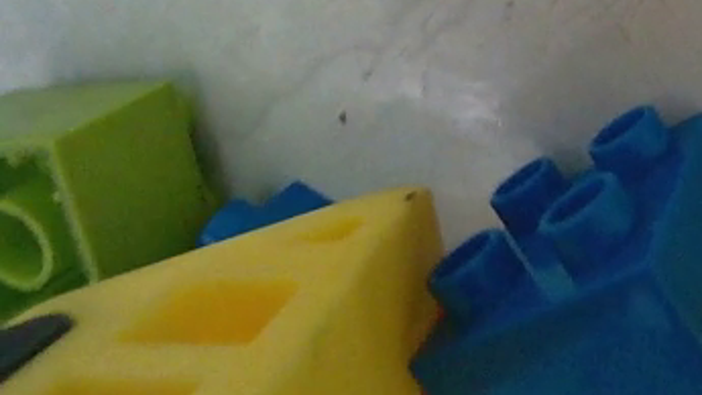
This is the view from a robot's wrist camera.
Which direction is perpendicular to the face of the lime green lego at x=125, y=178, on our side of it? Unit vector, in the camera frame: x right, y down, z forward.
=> x=0.81, y=0.01, z=-0.59
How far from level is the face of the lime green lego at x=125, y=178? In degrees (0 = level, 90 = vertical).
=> 89 deg
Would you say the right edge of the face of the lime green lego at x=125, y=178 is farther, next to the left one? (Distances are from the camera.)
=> yes
